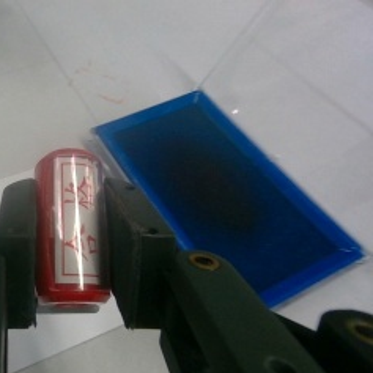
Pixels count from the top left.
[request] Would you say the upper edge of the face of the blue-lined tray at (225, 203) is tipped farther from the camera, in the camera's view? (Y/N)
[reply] Y
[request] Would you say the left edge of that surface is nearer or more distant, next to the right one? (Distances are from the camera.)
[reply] nearer
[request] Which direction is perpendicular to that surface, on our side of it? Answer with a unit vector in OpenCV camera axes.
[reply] (0.32, -0.52, -0.79)
